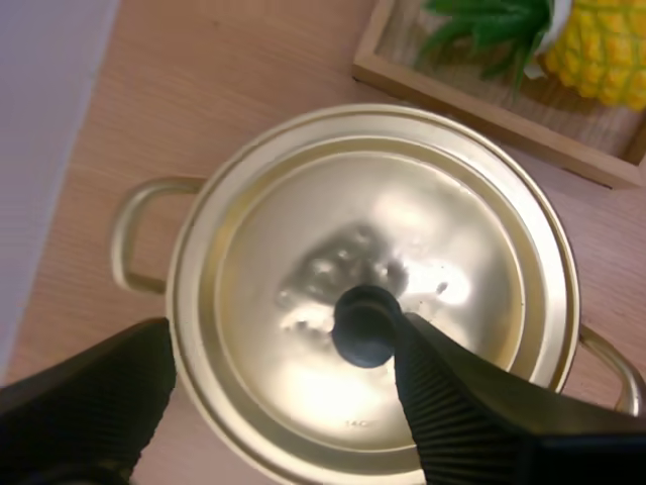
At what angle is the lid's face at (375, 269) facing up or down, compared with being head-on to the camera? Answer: 11° down.
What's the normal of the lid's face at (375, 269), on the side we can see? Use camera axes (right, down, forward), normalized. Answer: [-0.10, 0.12, -0.99]
